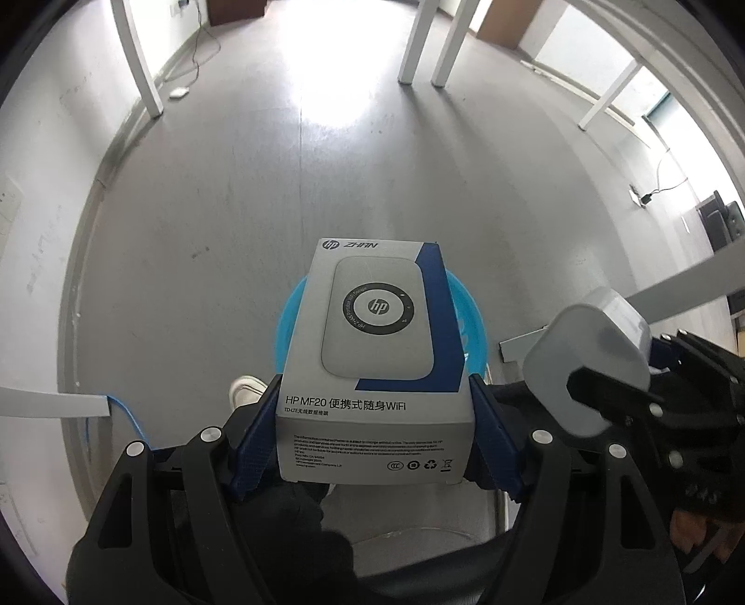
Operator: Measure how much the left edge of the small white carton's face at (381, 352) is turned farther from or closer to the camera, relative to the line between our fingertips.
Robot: closer by 2 deg
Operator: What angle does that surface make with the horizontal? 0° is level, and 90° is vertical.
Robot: 27 deg
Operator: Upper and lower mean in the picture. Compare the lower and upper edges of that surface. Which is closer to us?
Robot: lower
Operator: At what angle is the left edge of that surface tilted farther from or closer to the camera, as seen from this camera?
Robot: closer by 5 deg
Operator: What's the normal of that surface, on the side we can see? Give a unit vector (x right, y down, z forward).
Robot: [0.05, -0.70, -0.72]
